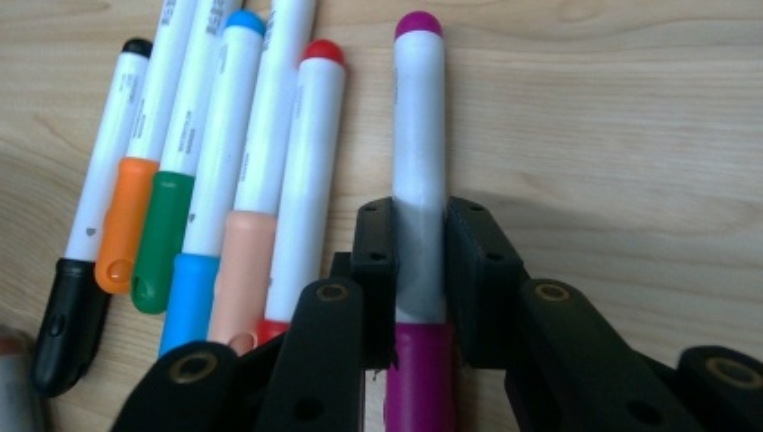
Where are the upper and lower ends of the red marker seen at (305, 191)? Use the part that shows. (328, 40) and (282, 339)
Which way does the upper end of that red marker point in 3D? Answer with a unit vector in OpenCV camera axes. [0.11, -0.98, 0.19]
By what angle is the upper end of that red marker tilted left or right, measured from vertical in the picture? 9 degrees right.
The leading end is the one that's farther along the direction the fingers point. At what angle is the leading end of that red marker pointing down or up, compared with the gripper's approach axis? 61 degrees up.
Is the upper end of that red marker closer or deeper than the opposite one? Deeper.
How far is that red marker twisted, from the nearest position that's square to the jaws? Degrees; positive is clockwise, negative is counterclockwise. 7
